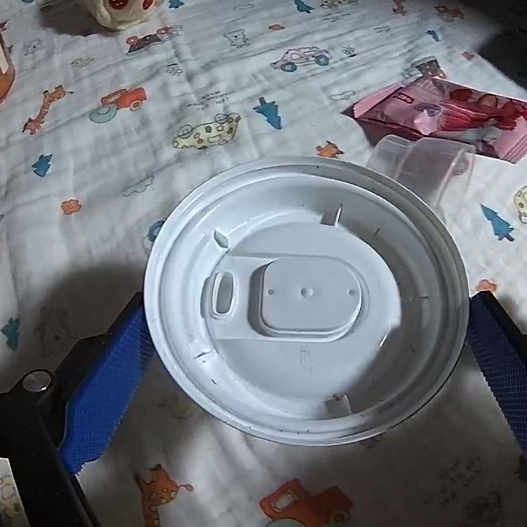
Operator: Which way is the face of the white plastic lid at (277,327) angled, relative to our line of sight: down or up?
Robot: Up
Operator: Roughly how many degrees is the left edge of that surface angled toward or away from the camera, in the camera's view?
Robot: Toward by 3 degrees
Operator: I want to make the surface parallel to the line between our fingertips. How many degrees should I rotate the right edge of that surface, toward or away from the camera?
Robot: Turn it toward the camera by 6 degrees
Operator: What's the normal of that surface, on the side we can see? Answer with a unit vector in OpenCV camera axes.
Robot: (0.02, -0.39, -0.92)
